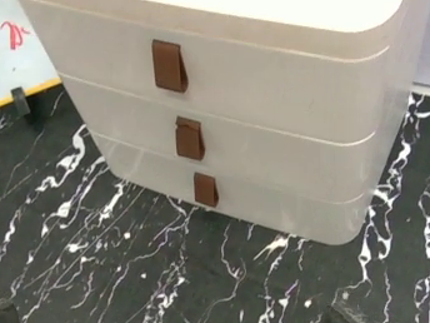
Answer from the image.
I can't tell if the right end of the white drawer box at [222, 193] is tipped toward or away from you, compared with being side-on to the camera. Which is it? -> toward
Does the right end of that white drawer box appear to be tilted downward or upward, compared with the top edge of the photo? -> down
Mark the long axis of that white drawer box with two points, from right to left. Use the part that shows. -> [359, 237] and [87, 150]
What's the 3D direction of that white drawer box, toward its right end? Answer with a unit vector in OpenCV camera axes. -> x=0.91, y=0.28, z=-0.31
